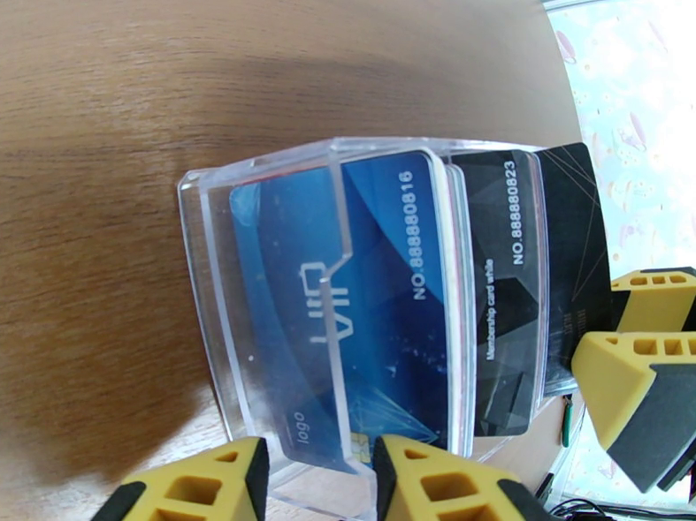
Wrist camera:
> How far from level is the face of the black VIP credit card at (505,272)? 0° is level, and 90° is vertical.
47°.
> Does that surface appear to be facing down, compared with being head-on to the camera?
Yes.
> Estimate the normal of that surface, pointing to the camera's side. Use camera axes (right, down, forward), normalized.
[-0.07, 0.18, -0.98]
